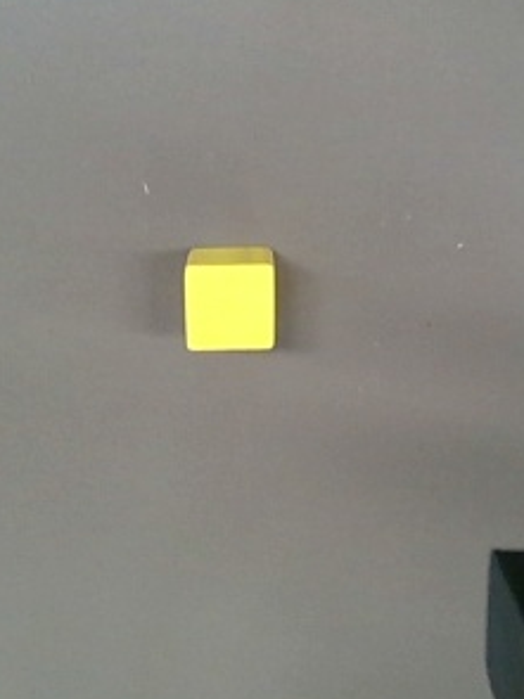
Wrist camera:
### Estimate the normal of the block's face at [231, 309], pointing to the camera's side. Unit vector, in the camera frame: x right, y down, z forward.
(-0.04, 0.28, -0.96)

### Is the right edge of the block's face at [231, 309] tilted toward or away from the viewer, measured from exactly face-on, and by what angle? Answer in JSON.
{"direction": "toward", "degrees": 5}

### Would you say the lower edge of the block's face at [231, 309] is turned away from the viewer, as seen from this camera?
Yep

